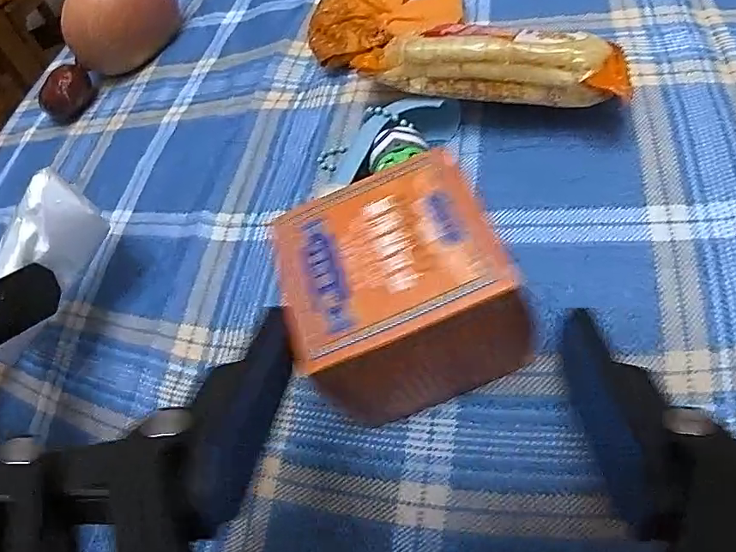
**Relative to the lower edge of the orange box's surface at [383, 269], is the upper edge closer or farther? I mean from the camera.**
Farther

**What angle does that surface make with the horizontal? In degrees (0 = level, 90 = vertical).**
1°

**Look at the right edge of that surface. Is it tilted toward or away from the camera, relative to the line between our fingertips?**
Toward

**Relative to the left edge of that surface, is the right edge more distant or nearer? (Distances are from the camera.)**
Nearer

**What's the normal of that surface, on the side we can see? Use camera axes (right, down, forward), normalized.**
[-0.33, -0.46, -0.82]

